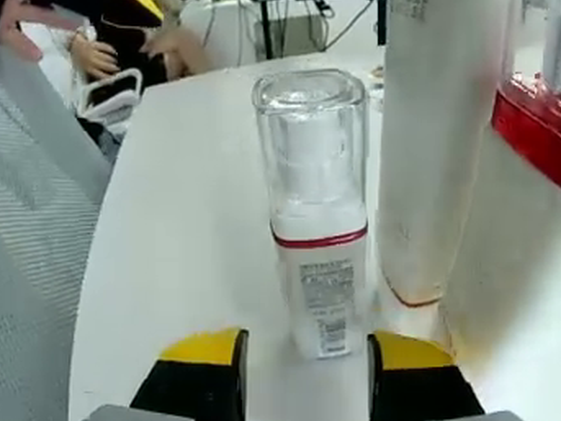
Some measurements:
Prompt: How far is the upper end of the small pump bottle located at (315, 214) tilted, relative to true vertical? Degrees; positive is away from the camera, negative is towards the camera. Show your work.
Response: Ends: upper (304, 70); lower (326, 359)
Axis, lower to upper (right, down, forward): (-0.11, -0.82, -0.57)
Up: (-0.12, -0.77, -0.63)
Result: 5

